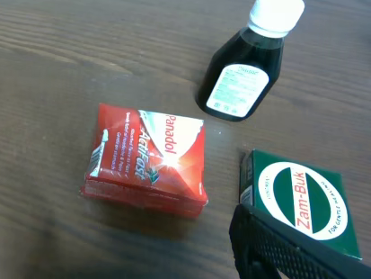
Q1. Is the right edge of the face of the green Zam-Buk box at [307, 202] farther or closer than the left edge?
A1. Farther.

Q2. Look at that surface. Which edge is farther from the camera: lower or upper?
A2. The upper edge.

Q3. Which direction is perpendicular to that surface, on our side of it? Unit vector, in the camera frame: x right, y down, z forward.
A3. [0.27, -0.57, -0.78]

